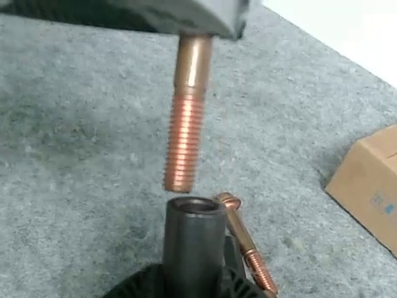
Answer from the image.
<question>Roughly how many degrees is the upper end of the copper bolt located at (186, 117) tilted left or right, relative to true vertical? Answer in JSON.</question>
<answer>{"direction": "left", "degrees": 5}</answer>
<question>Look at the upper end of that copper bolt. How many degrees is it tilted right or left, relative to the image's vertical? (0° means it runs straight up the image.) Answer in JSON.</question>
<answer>{"direction": "right", "degrees": 6}</answer>
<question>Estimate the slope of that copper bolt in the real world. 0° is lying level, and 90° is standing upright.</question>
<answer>55°.</answer>
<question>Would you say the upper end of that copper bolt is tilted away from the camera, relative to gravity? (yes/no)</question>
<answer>Yes.</answer>
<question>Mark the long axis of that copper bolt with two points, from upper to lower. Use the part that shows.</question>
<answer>(195, 34) and (178, 192)</answer>
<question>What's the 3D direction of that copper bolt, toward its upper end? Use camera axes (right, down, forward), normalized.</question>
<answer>[0.12, -0.99, -0.09]</answer>
